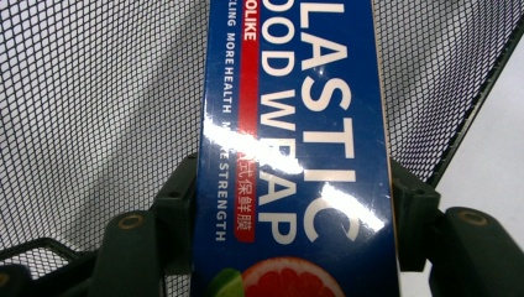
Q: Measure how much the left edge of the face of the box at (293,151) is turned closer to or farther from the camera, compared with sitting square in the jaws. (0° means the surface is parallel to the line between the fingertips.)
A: 1° closer
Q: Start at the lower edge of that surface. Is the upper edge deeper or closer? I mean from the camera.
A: deeper
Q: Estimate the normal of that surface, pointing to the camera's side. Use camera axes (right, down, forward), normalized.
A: [0.02, -0.21, -0.98]
